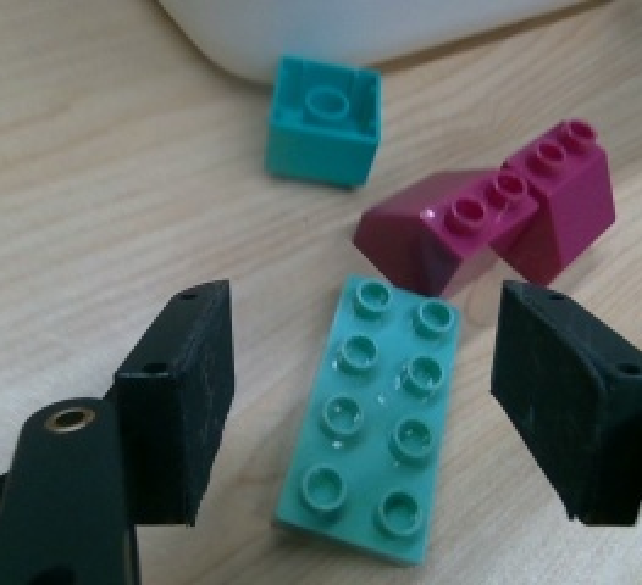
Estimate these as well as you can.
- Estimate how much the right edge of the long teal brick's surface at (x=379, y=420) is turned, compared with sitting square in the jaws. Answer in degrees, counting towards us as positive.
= -7
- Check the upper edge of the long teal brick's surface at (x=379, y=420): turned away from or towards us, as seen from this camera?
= away
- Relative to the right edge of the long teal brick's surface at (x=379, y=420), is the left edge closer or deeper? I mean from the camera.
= closer
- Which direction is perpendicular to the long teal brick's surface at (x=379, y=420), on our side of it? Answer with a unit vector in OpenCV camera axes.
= (0.13, -0.50, -0.85)
